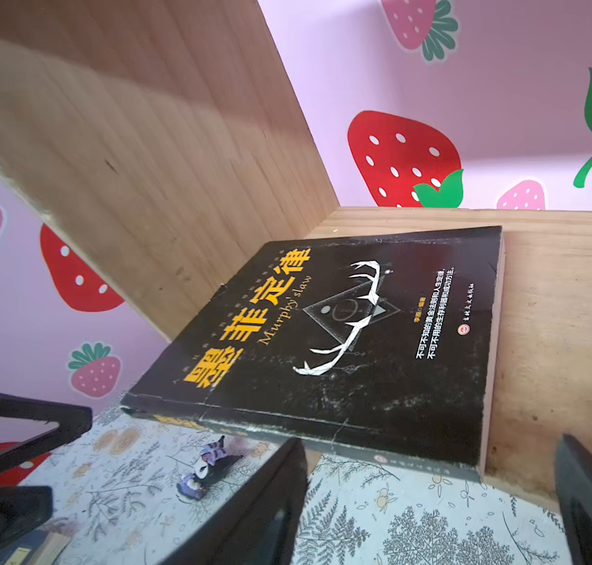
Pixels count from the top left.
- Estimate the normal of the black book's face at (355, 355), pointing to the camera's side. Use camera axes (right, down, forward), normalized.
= x=-0.44, y=-0.75, z=-0.50
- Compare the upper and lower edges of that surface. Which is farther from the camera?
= upper
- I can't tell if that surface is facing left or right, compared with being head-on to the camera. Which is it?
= left
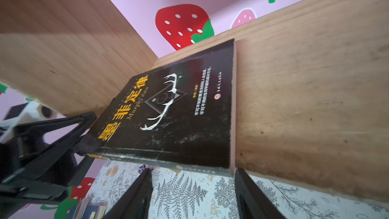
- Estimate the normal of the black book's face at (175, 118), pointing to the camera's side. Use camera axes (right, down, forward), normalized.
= x=-0.43, y=-0.61, z=-0.66
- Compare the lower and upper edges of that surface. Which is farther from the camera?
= upper
